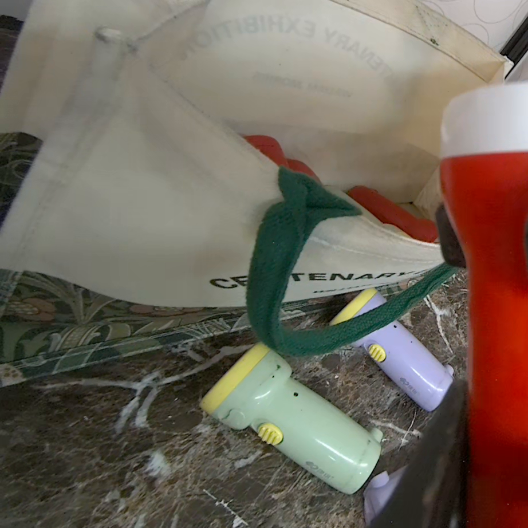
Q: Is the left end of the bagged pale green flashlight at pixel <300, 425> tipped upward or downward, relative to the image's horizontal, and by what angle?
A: 34° up
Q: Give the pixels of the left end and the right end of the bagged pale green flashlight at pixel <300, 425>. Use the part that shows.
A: <225, 373> and <371, 473>
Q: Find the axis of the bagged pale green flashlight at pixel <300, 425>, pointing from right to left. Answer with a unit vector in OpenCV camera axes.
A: [-0.74, -0.67, 0.07]
